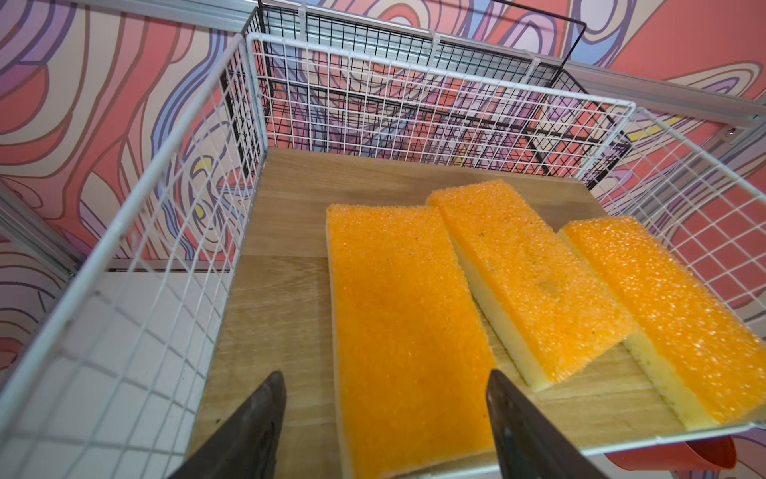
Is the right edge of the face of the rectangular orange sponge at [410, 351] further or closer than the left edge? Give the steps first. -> Normal (right, down, forward): x=0.14, y=-0.60, z=-0.79
Result: further
